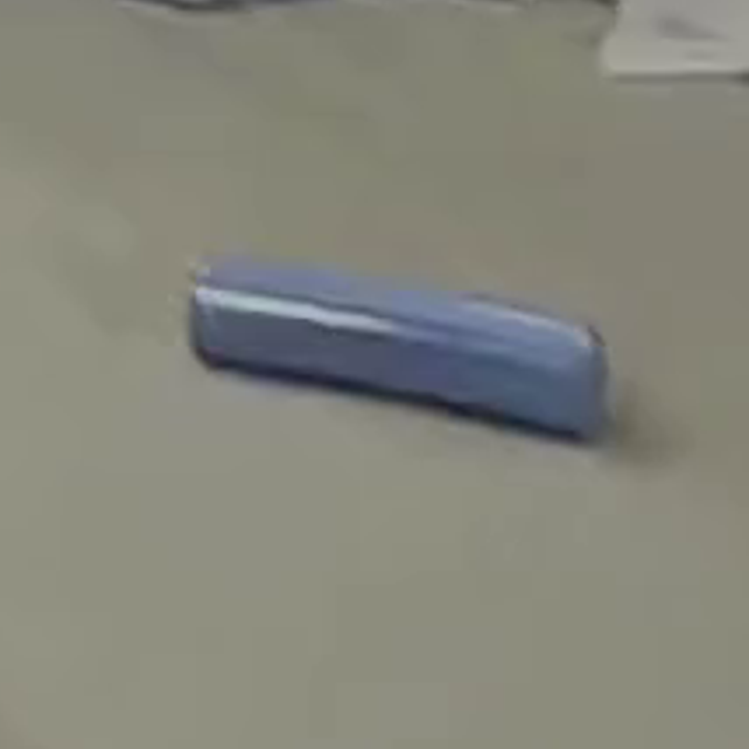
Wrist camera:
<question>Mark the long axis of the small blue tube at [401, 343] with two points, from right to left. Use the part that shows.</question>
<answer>[610, 386] and [192, 309]</answer>
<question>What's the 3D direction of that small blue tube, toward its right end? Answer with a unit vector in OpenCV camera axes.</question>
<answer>[0.95, 0.14, -0.27]</answer>
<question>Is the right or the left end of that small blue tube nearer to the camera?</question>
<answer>the right end</answer>
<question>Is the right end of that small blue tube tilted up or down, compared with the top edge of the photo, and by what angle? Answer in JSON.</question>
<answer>{"direction": "down", "degrees": 10}</answer>
